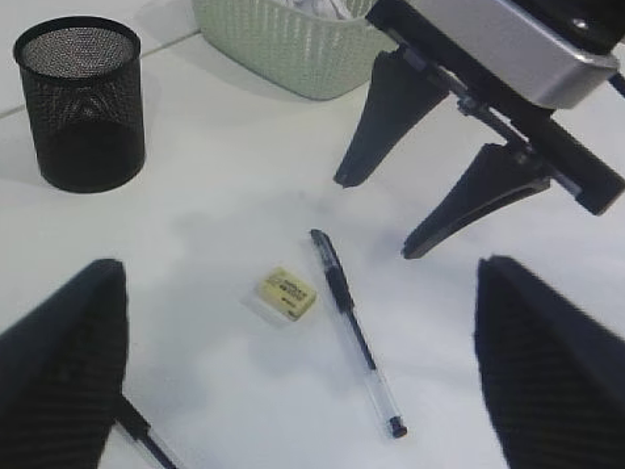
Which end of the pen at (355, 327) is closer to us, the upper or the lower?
the lower end
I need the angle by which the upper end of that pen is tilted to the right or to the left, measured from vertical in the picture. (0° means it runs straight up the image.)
21° to the left
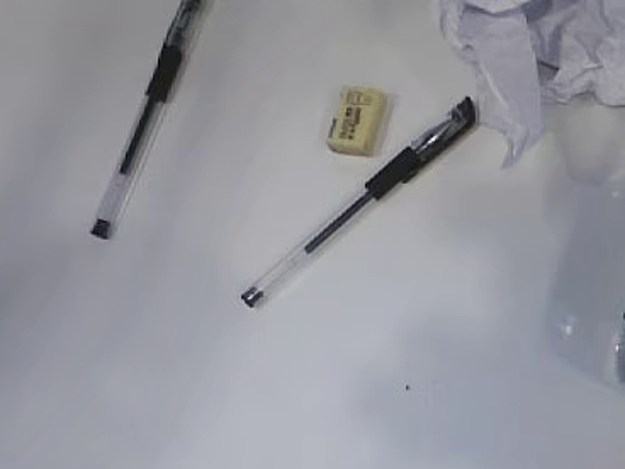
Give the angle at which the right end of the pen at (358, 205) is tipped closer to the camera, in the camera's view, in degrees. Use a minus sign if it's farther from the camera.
3
